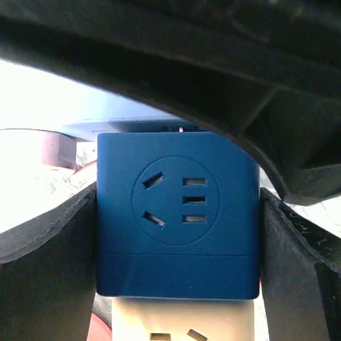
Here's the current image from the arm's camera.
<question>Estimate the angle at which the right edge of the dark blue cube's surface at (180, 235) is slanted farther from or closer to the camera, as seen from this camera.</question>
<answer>7° closer.</answer>
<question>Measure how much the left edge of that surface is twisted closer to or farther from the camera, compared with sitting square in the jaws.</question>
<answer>4° farther.</answer>
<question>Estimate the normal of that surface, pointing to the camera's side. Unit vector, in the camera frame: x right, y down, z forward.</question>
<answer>[-0.14, -0.12, -0.98]</answer>
